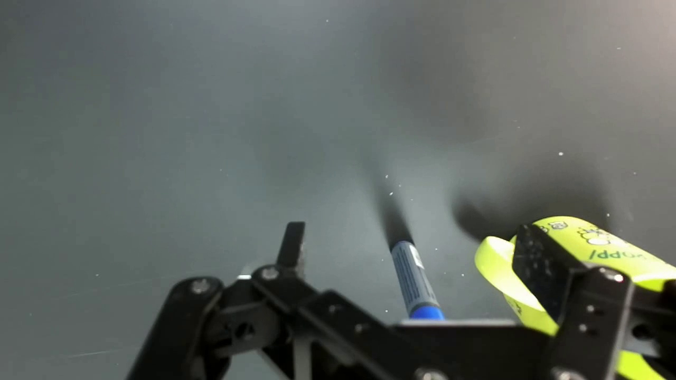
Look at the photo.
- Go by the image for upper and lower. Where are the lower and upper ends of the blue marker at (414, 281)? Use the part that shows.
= (429, 324) and (399, 241)
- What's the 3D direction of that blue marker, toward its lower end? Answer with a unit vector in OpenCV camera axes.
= (0.00, 0.28, -0.96)
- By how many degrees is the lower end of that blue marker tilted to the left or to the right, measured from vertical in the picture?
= right by 20°
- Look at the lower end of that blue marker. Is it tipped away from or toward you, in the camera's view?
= toward
